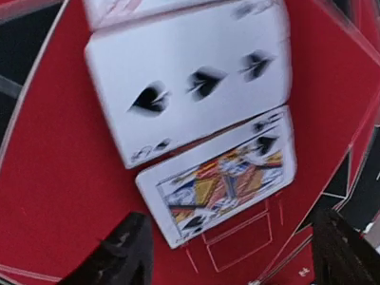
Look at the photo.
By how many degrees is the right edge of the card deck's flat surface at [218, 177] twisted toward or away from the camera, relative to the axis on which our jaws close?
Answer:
Away by 29 degrees
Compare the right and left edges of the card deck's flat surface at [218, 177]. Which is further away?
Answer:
Right
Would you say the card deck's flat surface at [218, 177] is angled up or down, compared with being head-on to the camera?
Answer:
Down
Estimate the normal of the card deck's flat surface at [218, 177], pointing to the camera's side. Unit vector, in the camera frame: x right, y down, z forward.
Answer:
x=0.39, y=0.47, z=-0.79
